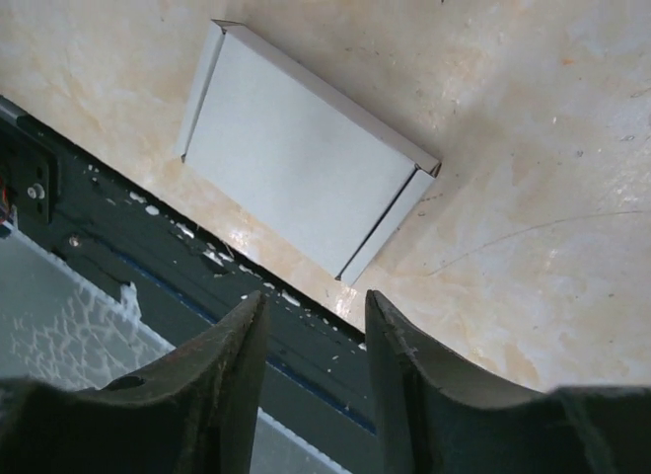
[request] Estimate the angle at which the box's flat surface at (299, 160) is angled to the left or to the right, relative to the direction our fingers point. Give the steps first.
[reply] Normal (right, down, forward): [-0.42, 0.38, -0.82]
Fingers: [0.00, -0.76, 0.65]
Result: Left by 27°.
